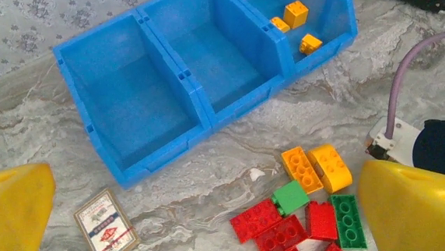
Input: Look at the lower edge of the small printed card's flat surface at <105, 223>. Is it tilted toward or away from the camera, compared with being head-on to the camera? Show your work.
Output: Normal (right, down, forward): (-0.03, -0.42, -0.91)
Result: toward
